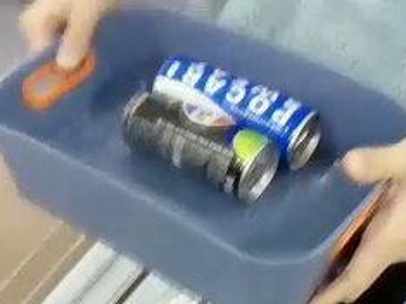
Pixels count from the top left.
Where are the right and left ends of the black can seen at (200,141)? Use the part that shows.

(273,176) and (125,109)

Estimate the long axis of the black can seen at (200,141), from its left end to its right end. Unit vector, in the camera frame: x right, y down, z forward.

(0.83, 0.39, -0.41)

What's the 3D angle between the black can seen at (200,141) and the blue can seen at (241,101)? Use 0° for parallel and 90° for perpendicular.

2°

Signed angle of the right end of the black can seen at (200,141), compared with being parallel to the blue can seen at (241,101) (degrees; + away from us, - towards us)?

-1

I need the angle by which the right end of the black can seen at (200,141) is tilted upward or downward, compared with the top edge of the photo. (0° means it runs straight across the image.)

Downward by 24°

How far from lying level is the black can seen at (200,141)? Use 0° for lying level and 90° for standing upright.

1°

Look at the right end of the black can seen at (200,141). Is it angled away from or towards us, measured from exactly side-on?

Towards us

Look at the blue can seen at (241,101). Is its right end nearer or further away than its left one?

Nearer

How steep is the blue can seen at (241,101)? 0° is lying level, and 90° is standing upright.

1°

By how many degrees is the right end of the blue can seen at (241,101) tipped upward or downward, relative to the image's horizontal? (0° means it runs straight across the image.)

Downward by 25°

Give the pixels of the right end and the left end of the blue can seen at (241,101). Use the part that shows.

(320,139) and (161,66)

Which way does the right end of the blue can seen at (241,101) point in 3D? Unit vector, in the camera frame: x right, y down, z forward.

(0.82, 0.42, -0.40)

